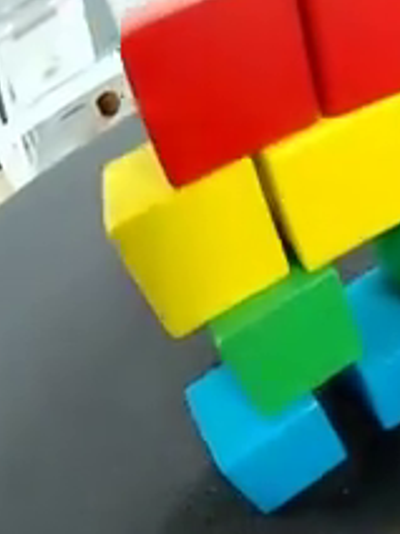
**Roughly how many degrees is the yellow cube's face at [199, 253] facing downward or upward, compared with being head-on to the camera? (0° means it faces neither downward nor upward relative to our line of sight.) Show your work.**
Normal (right, down, forward): x=0.18, y=0.51, z=-0.84
Result: 30 degrees down

